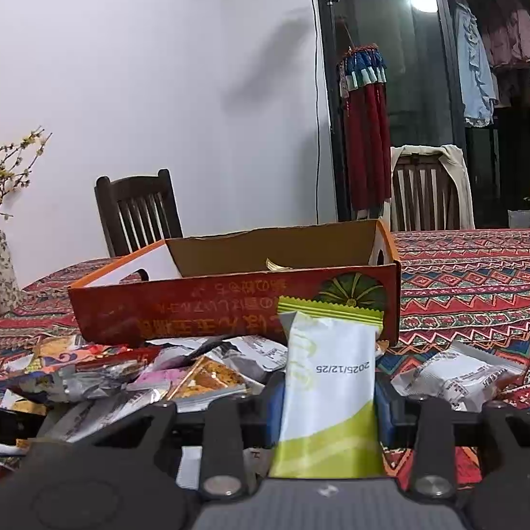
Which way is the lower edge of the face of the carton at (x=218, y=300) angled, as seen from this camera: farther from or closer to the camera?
Farther.
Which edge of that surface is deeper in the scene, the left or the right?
Left.
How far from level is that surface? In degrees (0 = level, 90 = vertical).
87°.
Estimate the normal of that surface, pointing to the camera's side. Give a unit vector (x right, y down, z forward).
[-0.23, 0.32, -0.92]
